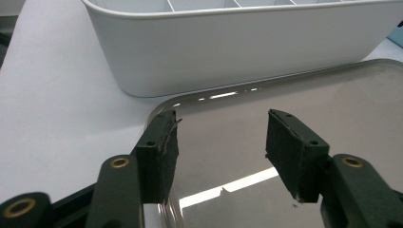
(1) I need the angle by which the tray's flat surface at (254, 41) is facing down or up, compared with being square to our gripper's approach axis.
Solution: down by 39°
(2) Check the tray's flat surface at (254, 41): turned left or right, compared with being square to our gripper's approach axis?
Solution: right
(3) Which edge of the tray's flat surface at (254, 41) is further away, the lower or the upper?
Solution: the lower edge
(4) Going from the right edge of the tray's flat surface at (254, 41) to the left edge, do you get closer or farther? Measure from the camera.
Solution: closer
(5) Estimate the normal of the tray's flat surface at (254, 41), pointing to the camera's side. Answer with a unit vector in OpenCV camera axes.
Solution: x=0.31, y=0.80, z=-0.52
